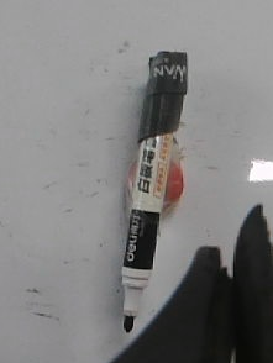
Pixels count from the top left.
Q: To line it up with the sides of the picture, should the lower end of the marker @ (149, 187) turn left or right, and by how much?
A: turn it 9 degrees right
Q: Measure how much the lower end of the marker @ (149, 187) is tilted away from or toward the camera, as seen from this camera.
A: 0 degrees
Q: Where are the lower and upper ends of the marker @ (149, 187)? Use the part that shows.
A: (126, 331) and (170, 50)
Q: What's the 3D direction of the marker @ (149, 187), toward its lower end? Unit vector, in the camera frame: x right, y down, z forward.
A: x=-0.15, y=0.99, z=0.00
